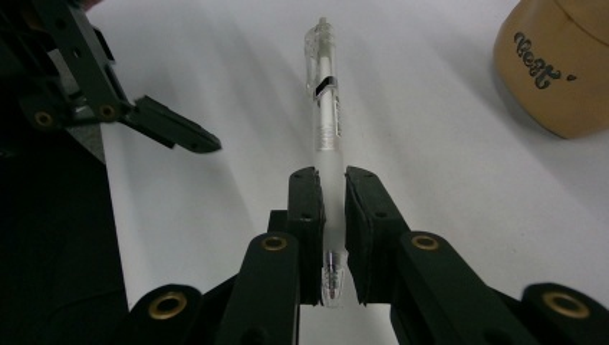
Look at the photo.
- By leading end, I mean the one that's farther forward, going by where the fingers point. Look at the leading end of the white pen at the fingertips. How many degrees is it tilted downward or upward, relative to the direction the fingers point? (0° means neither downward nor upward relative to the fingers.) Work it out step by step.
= Ends: upper (318, 18); lower (340, 306)
Axis, lower to upper (right, down, forward): [-0.03, -0.89, 0.46]
Fingers: [-0.01, -0.30, 0.96]
Result: 46° up
